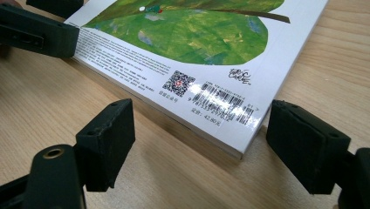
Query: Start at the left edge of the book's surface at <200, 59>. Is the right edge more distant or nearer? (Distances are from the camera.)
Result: nearer
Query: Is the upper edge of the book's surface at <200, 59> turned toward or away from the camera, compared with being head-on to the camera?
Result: away
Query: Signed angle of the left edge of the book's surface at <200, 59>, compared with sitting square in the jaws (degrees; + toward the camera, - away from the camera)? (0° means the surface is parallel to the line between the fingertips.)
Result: -11
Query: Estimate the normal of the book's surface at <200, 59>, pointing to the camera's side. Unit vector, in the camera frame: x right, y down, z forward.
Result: x=-0.18, y=-0.45, z=-0.88
